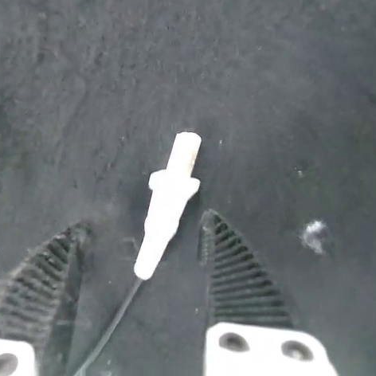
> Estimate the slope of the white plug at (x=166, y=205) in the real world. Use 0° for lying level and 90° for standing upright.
0°.
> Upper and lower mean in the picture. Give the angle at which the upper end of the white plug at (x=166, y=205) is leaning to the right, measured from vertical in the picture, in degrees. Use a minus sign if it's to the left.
18
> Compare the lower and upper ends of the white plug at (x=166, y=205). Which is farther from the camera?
The lower end.
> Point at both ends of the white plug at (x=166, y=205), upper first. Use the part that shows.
(x=191, y=132) and (x=142, y=279)
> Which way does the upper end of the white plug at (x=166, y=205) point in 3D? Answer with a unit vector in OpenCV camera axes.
(0.32, -0.92, -0.24)
